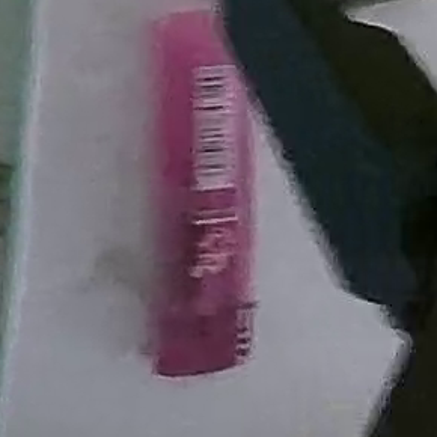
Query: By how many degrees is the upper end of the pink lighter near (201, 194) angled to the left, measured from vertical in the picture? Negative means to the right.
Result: 0
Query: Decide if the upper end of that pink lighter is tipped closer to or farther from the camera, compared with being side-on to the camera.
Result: closer to the camera
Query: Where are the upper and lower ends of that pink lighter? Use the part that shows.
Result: (196, 11) and (198, 375)
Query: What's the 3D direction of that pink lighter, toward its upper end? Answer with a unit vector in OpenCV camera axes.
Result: [-0.04, -0.99, -0.17]
